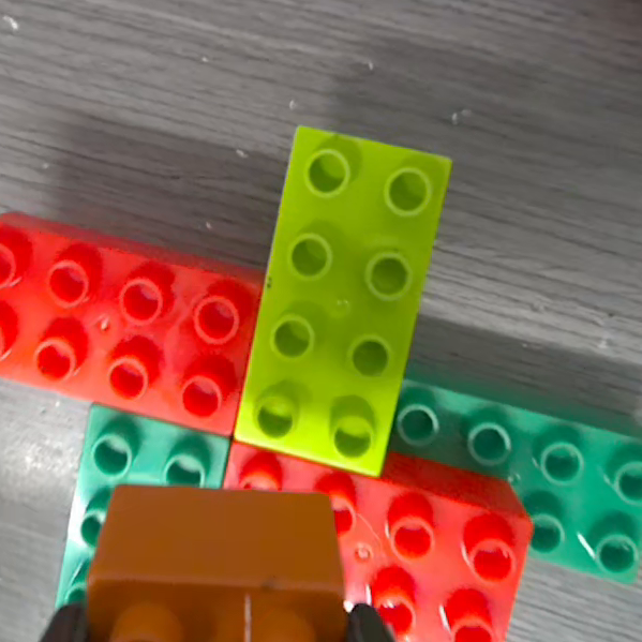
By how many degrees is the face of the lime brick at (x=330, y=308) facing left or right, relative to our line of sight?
6° right

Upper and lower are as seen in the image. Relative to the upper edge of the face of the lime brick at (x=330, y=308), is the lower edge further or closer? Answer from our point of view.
further

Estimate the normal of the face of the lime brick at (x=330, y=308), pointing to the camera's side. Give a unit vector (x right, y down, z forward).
x=0.09, y=0.17, z=-0.98

